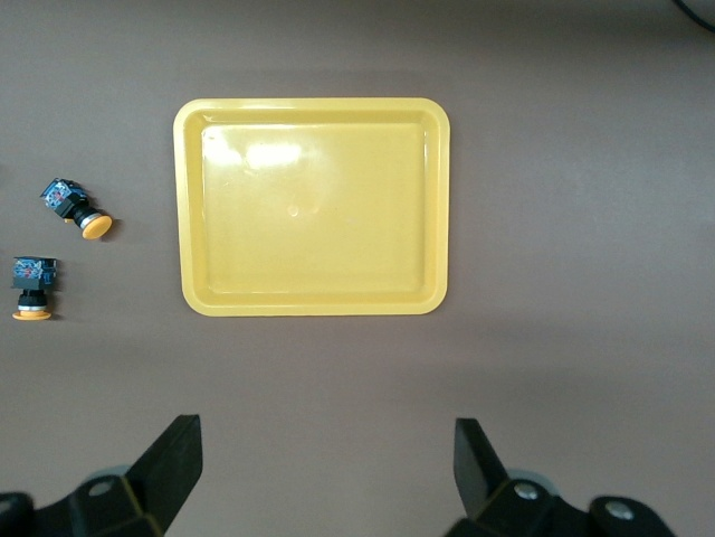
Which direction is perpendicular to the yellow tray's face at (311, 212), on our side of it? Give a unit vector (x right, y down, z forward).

(0.01, 0.13, -0.99)

